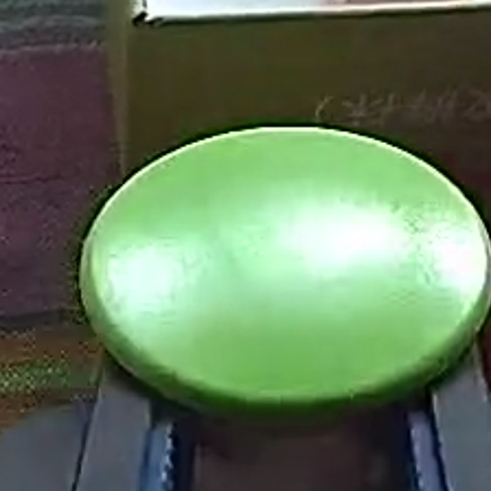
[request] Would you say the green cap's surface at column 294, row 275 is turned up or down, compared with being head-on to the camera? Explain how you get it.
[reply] Normal (right, down, forward): x=0.00, y=-0.65, z=-0.76
Result: up
